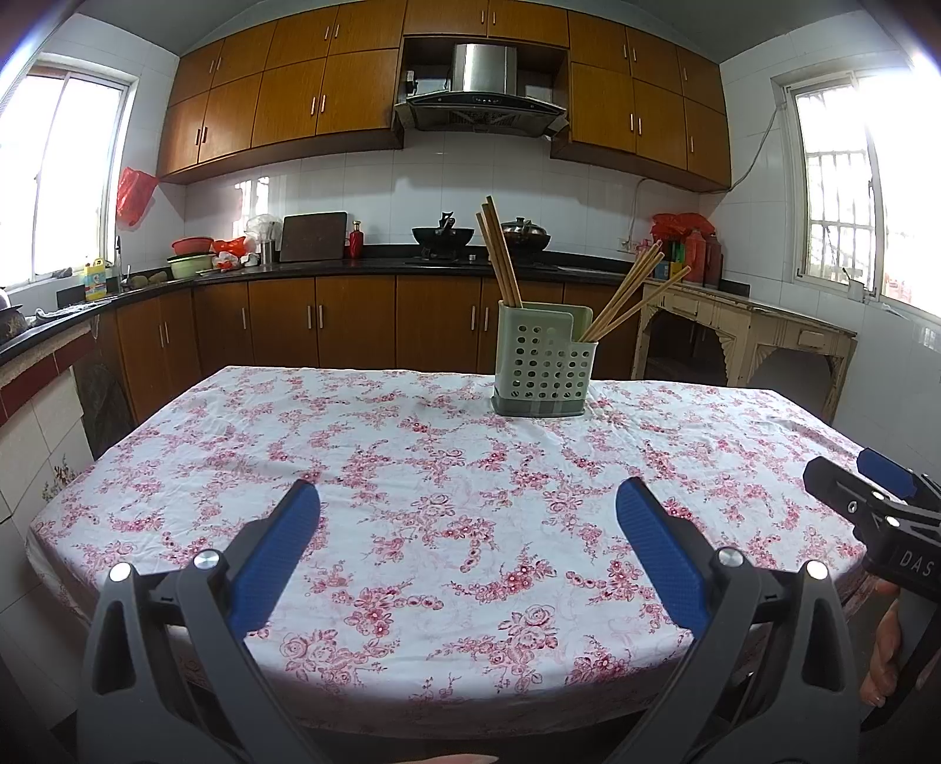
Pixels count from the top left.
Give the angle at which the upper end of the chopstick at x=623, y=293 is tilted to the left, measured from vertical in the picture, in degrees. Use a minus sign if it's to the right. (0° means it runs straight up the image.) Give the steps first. Ends: upper x=661, y=242; lower x=583, y=343
Result: -38
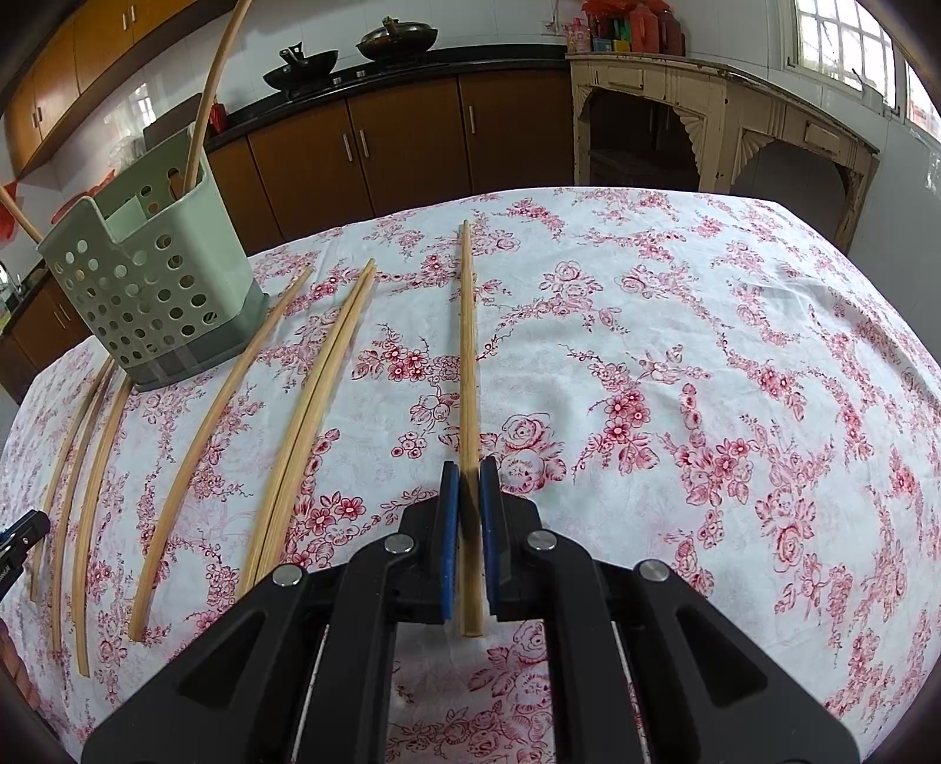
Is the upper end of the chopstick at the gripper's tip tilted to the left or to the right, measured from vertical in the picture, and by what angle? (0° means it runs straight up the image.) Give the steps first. Ends: upper x=466, y=220; lower x=472, y=636
Result: 1 deg left.
